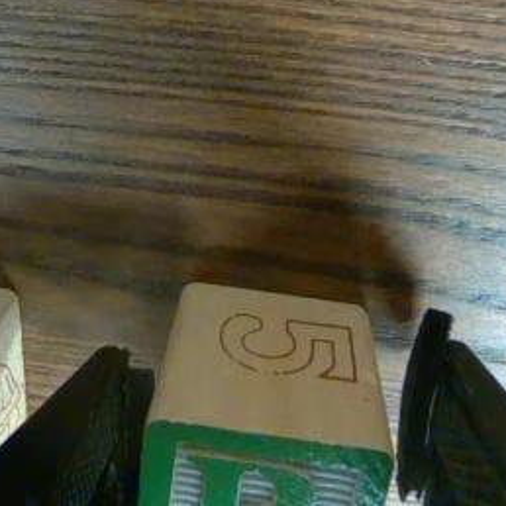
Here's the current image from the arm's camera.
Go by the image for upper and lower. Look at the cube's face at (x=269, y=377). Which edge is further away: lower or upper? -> The upper edge.
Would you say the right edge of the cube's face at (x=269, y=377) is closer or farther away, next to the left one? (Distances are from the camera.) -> Farther away.
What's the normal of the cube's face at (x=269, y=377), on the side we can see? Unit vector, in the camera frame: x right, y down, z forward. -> x=0.11, y=-0.85, z=-0.52
